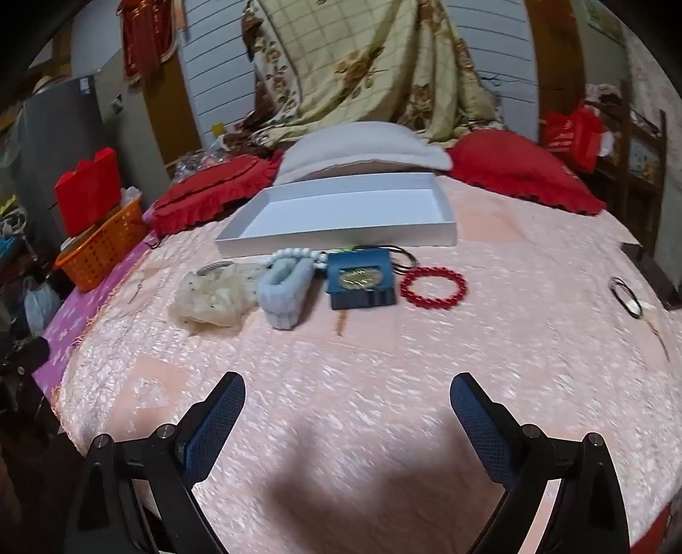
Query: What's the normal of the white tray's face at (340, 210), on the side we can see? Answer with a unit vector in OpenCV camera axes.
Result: x=-0.16, y=-0.76, z=-0.63
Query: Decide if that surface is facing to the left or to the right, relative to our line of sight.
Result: left
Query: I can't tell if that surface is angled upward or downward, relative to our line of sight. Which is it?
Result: up
